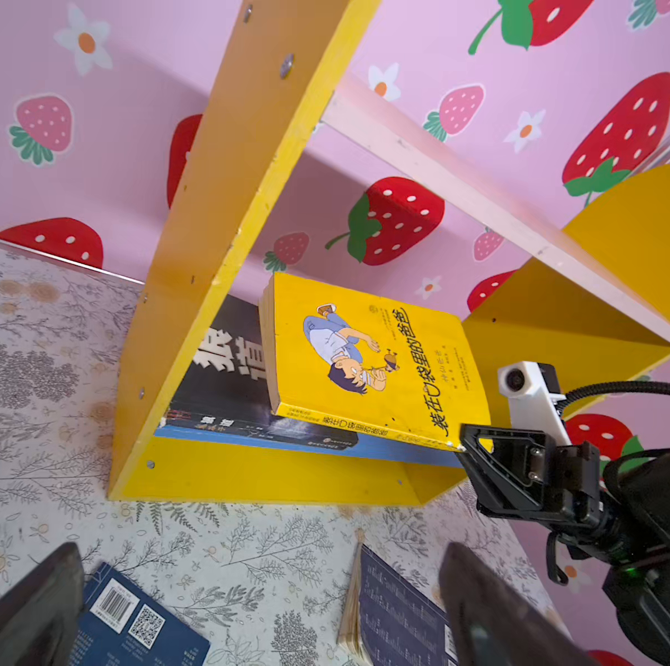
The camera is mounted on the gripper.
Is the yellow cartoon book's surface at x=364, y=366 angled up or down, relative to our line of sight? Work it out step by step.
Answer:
Normal (right, down, forward): [0.41, -0.57, -0.71]
Result: Up
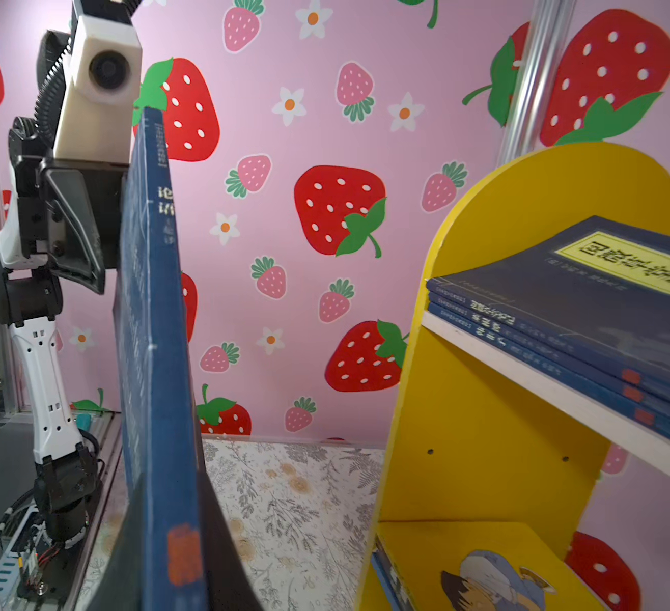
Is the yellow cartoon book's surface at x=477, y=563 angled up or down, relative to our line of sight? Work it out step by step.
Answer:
Normal (right, down, forward): [0.04, -0.93, -0.36]
Result: Up
